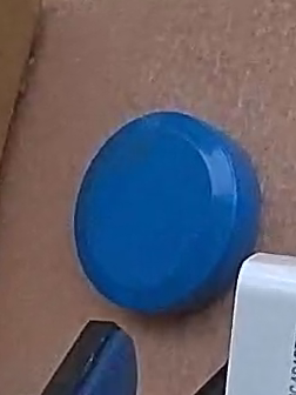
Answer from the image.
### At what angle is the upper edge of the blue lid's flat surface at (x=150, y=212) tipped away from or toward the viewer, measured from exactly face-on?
14 degrees away

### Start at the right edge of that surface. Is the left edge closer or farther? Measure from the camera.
farther

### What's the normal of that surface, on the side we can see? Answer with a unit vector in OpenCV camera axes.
[-0.58, -0.22, -0.79]

